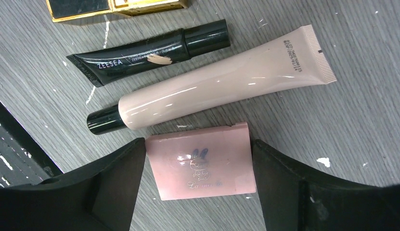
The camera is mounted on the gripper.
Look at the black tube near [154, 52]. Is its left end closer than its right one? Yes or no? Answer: no
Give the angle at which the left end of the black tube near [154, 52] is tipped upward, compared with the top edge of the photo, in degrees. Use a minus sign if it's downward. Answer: -16
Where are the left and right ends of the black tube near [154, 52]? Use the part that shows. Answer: [75, 75] and [227, 31]
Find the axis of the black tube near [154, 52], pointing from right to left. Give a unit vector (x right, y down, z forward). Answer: [-0.96, 0.22, 0.16]
